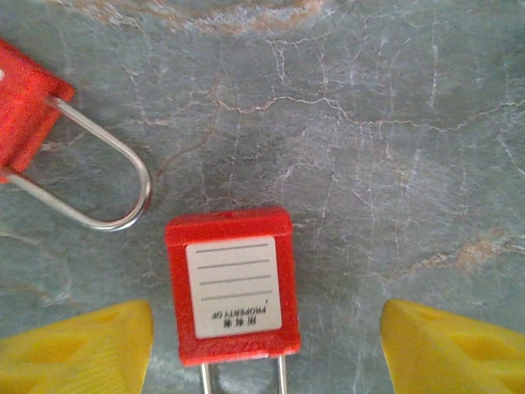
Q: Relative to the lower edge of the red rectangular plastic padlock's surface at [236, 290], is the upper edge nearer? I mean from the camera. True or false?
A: True.
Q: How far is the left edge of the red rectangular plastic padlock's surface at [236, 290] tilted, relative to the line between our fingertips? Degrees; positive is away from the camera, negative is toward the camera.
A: -4
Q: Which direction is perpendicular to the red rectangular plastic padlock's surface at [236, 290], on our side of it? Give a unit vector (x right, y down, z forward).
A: x=0.06, y=0.09, z=-0.99
